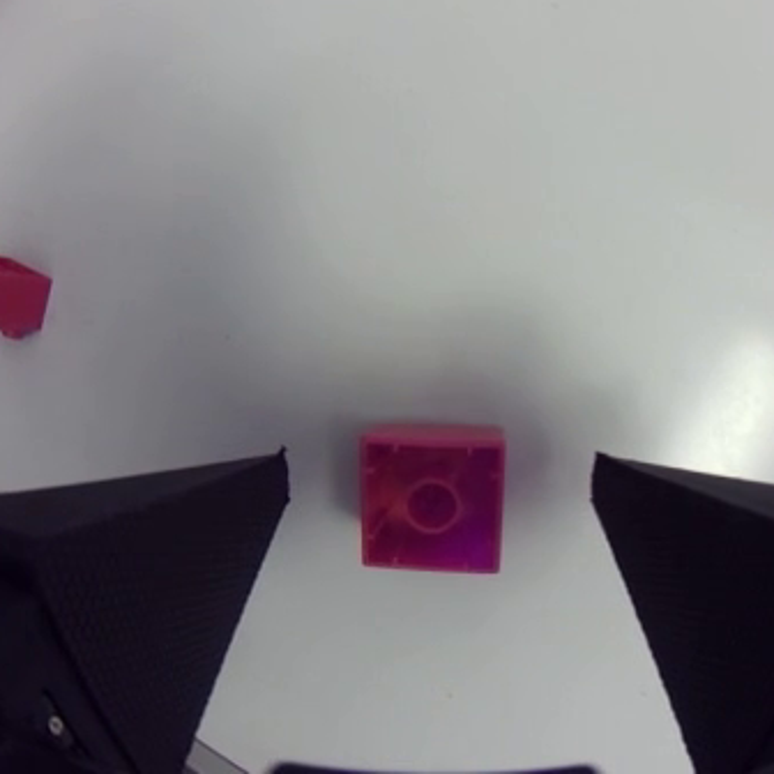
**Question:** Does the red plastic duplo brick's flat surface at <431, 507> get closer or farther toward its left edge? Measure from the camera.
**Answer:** Farther.

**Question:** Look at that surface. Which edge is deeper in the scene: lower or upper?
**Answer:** Lower.

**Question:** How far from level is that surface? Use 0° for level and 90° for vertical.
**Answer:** 2 degrees.

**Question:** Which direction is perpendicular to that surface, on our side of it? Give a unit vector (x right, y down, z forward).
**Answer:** (-0.23, 0.08, -0.97)

